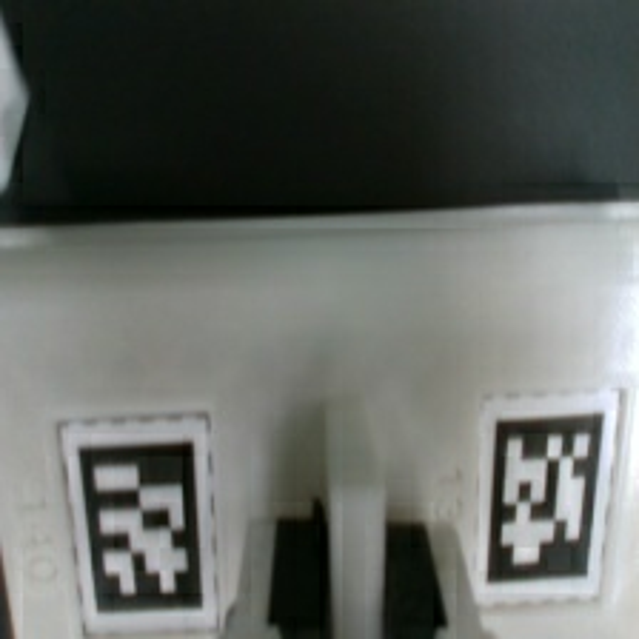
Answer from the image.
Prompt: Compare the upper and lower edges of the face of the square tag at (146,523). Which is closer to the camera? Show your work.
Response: Normal (right, down, forward): [0.02, 0.29, -0.96]
Result: upper

